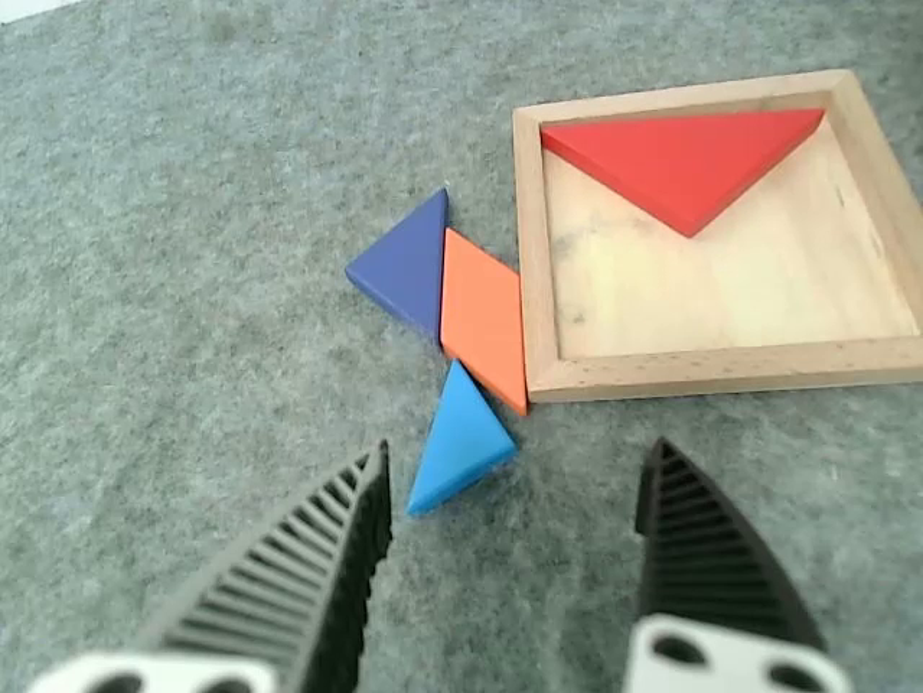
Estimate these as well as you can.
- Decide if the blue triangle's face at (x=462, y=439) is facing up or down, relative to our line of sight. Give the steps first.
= Normal (right, down, forward): (-0.24, -0.54, -0.81)
Result: Up.
